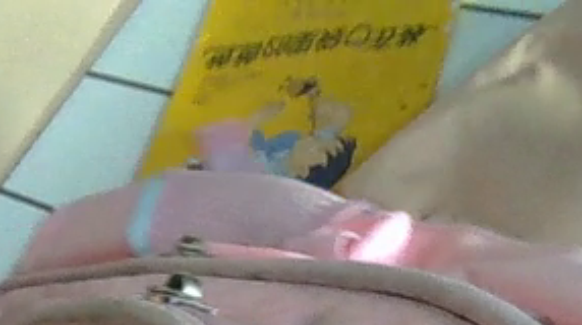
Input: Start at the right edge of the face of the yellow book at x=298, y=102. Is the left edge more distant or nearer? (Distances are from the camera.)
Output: More distant
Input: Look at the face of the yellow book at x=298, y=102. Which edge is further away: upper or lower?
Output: Upper
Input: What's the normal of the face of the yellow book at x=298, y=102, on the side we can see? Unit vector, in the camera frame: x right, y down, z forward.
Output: x=-0.19, y=-0.67, z=-0.72
